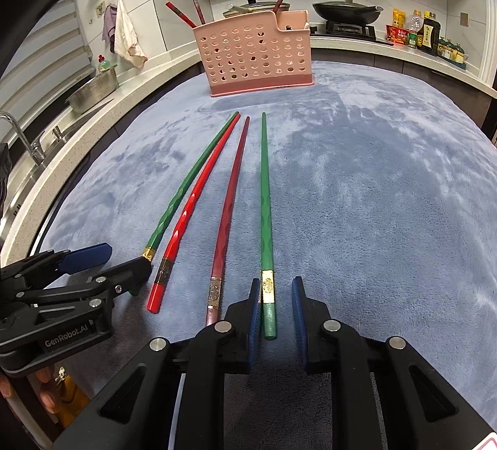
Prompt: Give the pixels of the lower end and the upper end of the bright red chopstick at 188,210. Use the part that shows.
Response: 152,312 and 239,113

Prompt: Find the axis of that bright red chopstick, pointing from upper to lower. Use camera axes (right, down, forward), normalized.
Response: (-0.21, 0.83, -0.51)

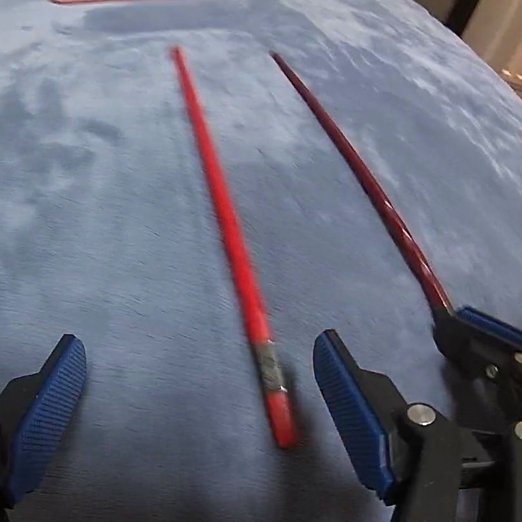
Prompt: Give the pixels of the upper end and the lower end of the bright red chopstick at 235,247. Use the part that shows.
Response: 175,47 and 289,447

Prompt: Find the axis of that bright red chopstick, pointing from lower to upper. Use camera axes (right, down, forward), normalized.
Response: (-0.27, -0.86, 0.43)

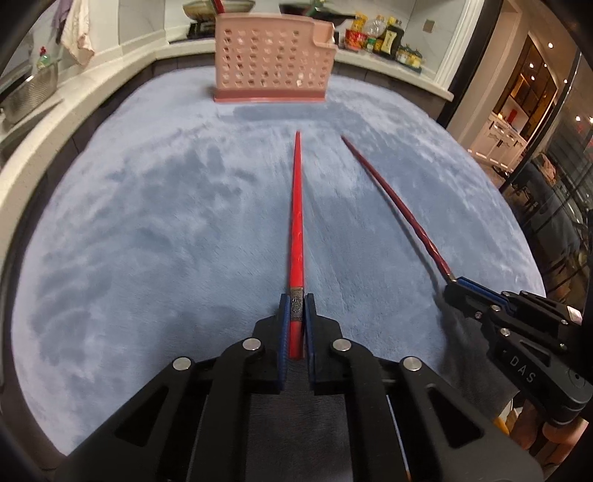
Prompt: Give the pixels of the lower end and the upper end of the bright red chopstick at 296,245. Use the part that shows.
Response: 296,359 and 297,131

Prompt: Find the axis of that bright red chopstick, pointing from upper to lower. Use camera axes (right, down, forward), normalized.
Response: (0.00, 0.80, -0.60)

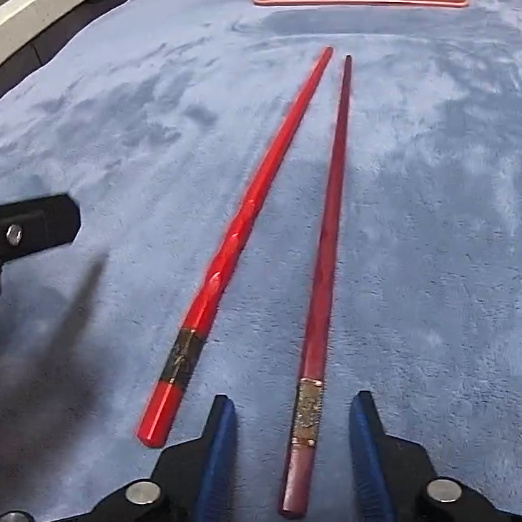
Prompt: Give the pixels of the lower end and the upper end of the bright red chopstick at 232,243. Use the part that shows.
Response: 147,446 and 330,47

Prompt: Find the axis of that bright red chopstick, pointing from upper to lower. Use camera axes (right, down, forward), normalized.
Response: (-0.31, 0.78, -0.54)

